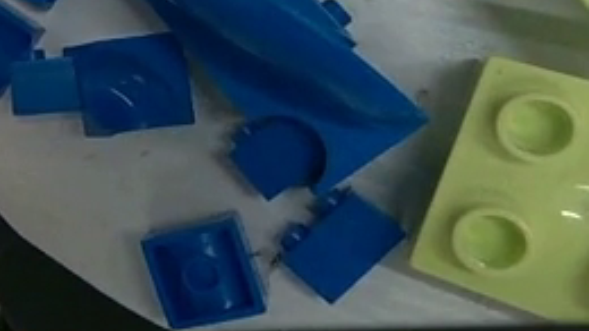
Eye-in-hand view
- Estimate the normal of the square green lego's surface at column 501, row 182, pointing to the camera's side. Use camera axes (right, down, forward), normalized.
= x=-0.16, y=0.08, z=-0.98
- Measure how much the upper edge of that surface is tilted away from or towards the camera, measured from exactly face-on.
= Towards by 5°.
